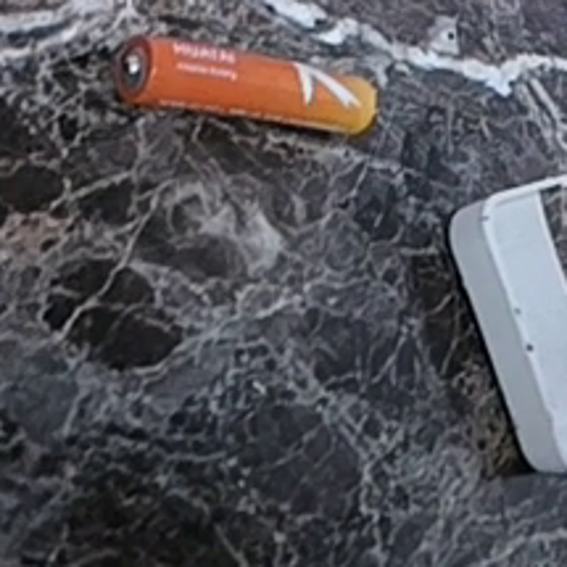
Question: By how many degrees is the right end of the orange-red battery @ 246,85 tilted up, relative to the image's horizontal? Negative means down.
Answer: -10

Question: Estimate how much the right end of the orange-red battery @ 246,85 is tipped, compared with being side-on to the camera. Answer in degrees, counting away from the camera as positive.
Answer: 37

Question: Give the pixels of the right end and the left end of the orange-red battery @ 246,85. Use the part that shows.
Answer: 376,111 and 115,66

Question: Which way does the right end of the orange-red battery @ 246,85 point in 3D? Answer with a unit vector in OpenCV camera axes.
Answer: [0.77, 0.02, 0.63]

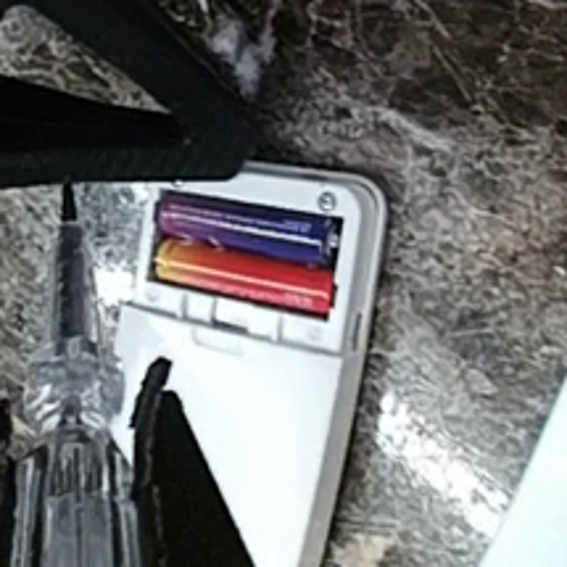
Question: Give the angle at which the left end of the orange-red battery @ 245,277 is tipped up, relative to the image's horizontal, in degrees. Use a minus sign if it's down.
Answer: 12

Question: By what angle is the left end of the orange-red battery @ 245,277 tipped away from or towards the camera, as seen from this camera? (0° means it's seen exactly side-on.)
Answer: 27° away

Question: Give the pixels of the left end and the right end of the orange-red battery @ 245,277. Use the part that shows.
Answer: 155,257 and 335,295

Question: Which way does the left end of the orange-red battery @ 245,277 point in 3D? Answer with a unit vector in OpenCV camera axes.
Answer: [-0.89, -0.20, 0.40]

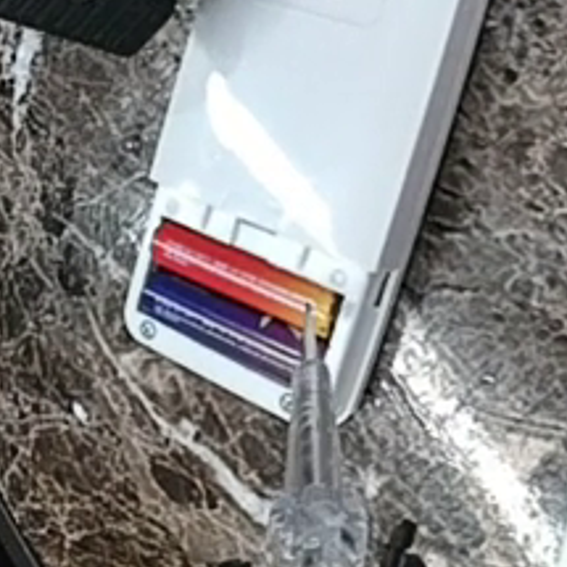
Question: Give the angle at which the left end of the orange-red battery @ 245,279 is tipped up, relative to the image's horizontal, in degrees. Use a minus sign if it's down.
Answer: 23

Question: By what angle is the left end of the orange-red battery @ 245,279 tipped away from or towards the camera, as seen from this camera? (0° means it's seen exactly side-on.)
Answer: 28° away

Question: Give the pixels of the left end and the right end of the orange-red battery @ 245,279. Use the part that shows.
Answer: 154,240 and 336,316

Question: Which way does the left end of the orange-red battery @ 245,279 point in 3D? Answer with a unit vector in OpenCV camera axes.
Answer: [-0.84, -0.34, 0.43]

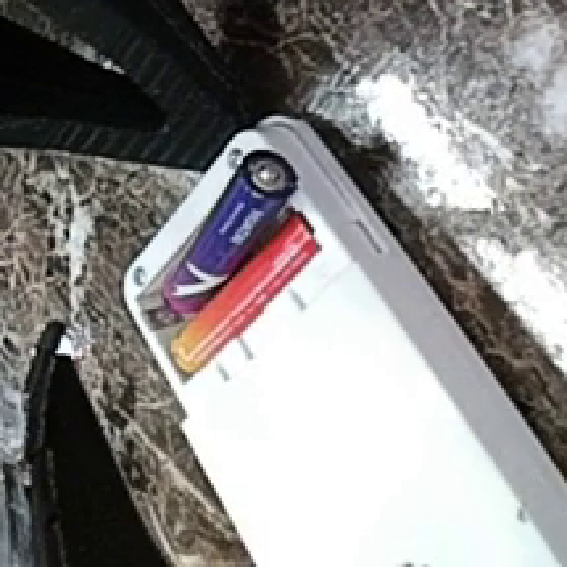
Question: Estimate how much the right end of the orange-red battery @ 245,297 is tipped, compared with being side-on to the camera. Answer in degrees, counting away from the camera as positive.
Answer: -34

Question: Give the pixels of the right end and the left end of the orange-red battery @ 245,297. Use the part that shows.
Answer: 313,227 and 175,365

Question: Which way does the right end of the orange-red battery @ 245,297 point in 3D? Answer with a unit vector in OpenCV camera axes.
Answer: [0.60, -0.60, -0.52]

